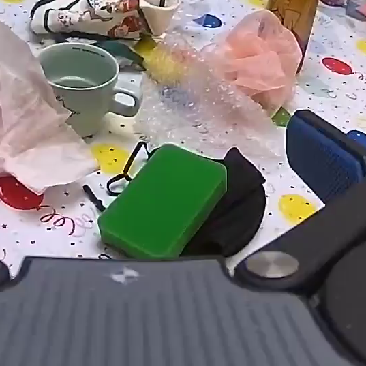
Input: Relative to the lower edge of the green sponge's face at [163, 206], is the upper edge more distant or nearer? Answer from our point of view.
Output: More distant.
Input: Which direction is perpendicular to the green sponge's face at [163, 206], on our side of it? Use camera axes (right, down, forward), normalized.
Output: [0.03, -0.55, -0.83]
